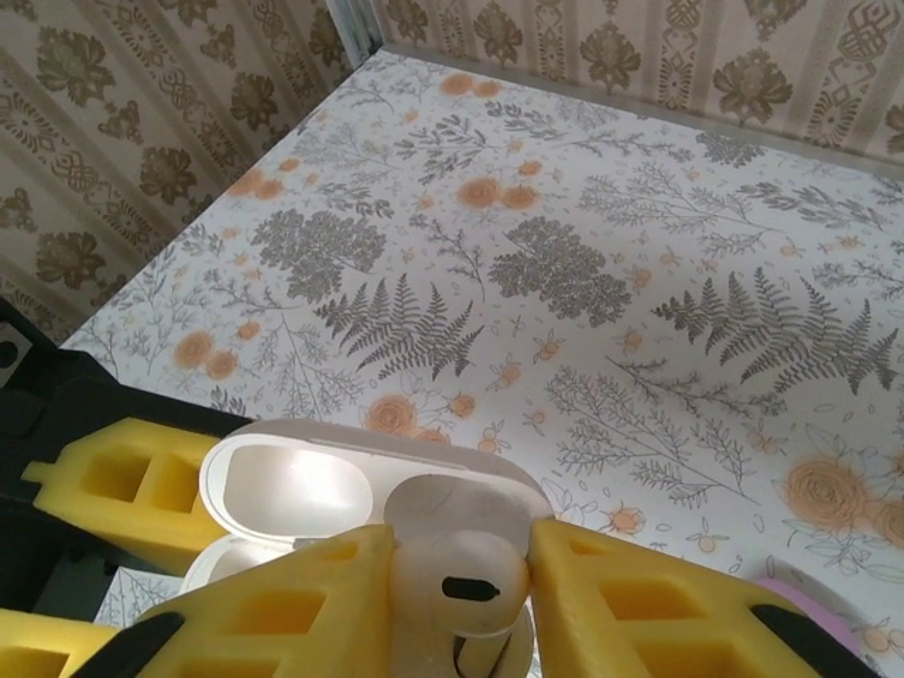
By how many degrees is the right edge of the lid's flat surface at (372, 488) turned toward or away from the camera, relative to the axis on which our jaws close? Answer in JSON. {"direction": "toward", "degrees": 5}
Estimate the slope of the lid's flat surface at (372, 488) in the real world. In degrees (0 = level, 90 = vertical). 51 deg
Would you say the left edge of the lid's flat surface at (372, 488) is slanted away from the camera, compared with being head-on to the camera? yep
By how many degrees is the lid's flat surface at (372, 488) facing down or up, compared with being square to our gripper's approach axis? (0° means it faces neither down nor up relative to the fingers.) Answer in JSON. {"direction": "up", "degrees": 6}
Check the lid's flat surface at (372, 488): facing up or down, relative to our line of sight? down
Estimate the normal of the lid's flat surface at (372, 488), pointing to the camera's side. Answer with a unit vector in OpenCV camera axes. x=-0.09, y=0.33, z=-0.94
